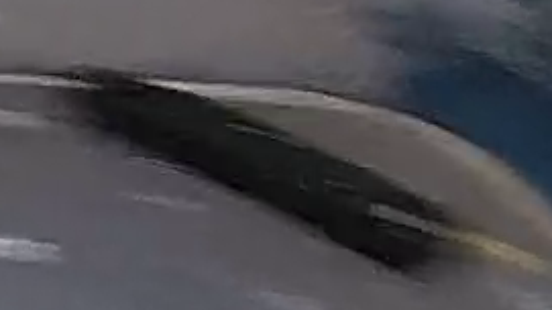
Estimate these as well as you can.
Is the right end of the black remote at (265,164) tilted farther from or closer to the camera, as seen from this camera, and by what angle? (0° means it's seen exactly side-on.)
34 degrees closer to the camera
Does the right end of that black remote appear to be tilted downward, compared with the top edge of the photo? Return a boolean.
true
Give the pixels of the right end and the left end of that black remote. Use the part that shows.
(454,258) and (69,81)
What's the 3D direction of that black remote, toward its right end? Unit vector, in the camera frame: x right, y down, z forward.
(0.78, 0.30, -0.54)
